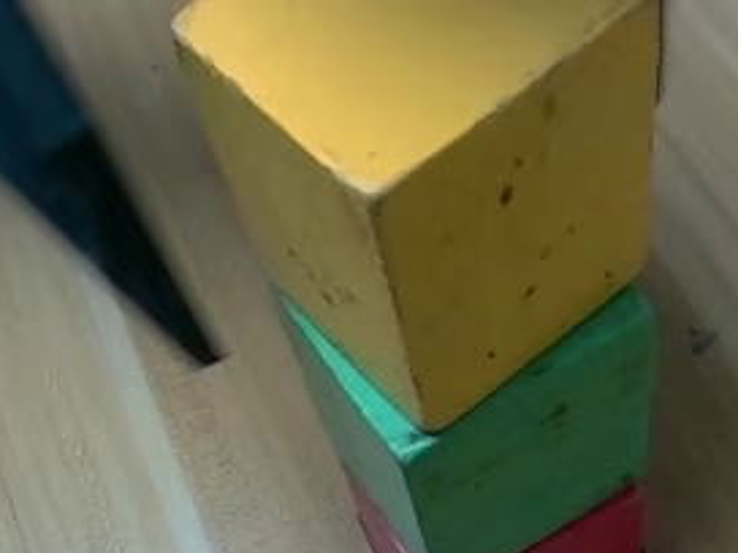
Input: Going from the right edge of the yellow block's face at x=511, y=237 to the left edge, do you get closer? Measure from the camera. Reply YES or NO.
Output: YES
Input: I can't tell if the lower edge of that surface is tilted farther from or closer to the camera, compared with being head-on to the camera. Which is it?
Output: Farther.
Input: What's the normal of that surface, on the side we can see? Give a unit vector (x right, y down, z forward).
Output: [0.54, 0.51, -0.67]
